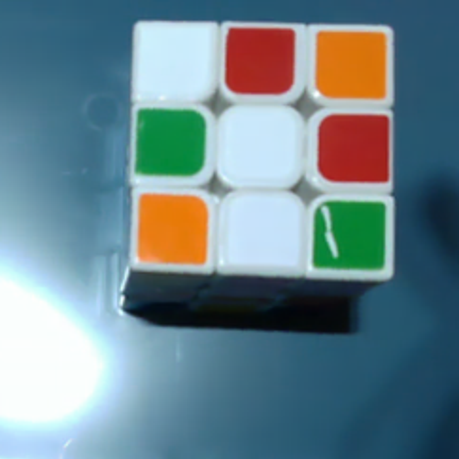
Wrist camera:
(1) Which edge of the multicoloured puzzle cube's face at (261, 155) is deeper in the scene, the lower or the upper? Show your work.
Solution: Normal (right, down, forward): [0.15, -0.23, -0.96]
Result: Upper
